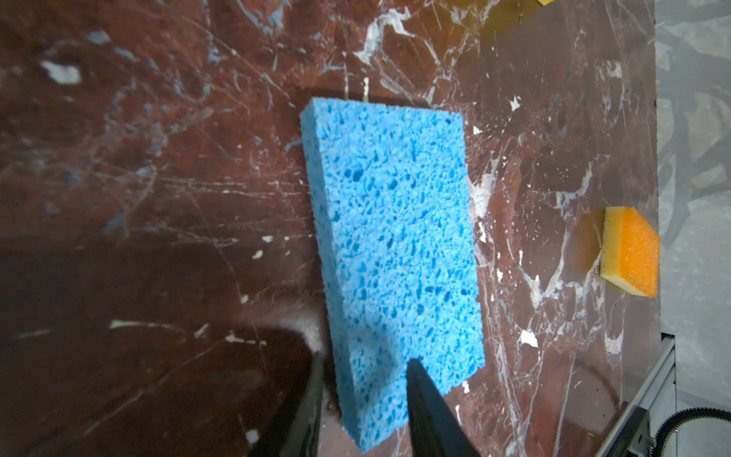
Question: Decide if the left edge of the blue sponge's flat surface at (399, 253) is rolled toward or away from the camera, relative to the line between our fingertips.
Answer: toward

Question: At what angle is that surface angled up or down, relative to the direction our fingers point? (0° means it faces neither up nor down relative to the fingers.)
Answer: 26 deg up

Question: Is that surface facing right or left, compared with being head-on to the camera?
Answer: right

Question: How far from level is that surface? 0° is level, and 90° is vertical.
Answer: 1 deg

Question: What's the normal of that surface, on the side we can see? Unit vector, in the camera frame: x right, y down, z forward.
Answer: (0.51, 0.01, -0.86)

